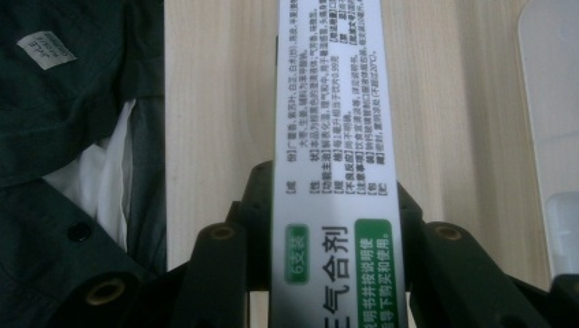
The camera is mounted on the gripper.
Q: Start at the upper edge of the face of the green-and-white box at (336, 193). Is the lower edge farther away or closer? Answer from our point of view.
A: closer
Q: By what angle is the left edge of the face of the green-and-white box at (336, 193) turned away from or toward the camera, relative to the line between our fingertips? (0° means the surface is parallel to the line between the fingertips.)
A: toward by 2°
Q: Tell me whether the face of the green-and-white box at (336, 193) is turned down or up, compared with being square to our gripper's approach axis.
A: up
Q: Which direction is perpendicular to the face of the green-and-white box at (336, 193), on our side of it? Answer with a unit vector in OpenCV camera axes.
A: x=0.05, y=-0.29, z=-0.96
